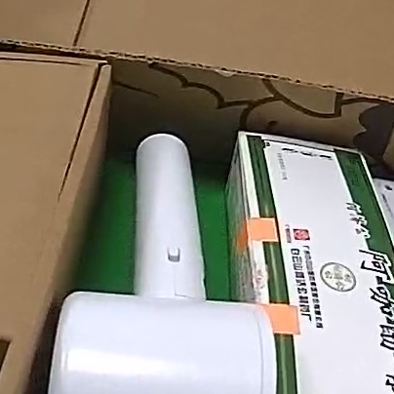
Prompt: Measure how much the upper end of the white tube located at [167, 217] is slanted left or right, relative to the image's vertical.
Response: 3 degrees left

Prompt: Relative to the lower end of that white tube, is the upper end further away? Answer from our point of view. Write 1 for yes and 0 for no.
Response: 1

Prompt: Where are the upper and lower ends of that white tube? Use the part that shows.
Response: [161, 134] and [170, 301]

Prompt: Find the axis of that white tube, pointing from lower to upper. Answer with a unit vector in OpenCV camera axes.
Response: x=-0.07, y=-0.53, z=0.84

